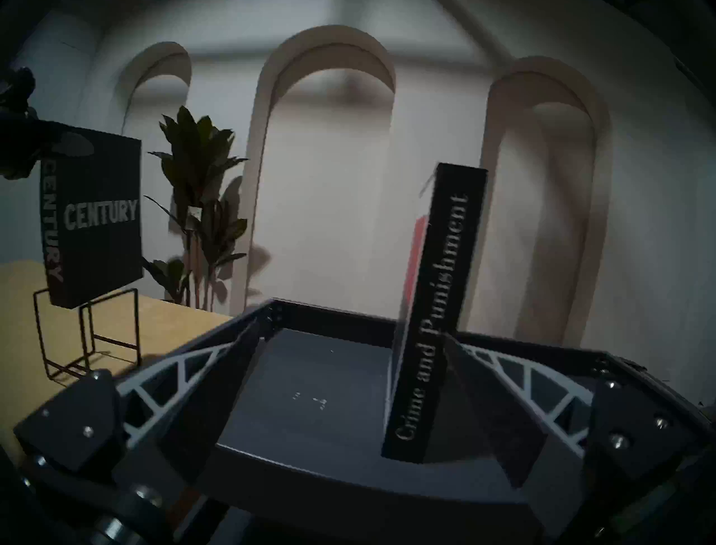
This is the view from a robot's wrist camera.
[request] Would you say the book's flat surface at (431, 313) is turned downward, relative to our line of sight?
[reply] yes
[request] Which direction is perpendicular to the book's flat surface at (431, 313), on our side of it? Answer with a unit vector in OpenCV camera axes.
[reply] x=-0.20, y=0.12, z=-0.97
